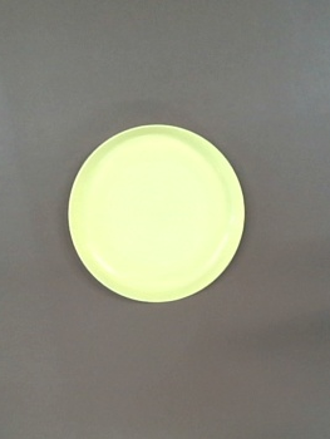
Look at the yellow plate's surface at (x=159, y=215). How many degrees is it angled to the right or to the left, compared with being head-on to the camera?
2 degrees right.
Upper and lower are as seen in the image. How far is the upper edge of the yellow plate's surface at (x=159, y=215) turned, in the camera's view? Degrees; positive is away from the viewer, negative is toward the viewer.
-6
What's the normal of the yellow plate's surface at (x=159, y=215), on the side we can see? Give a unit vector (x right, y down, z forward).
(0.04, 0.11, -0.99)
